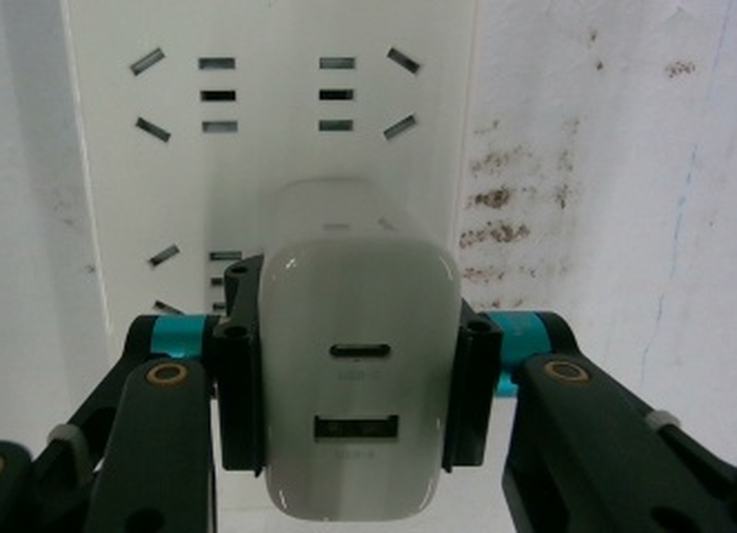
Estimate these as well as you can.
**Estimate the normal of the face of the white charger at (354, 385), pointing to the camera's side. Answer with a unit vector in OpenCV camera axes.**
(0.20, 0.33, -0.92)

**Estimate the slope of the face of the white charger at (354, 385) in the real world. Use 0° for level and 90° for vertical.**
1 deg.

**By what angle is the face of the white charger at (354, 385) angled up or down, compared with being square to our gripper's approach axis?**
2 deg down.

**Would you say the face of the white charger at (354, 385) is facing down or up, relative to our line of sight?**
Down.

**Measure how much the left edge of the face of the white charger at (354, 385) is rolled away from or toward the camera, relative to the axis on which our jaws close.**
2 deg toward.

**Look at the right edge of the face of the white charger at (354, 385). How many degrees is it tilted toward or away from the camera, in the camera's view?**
11 deg away.

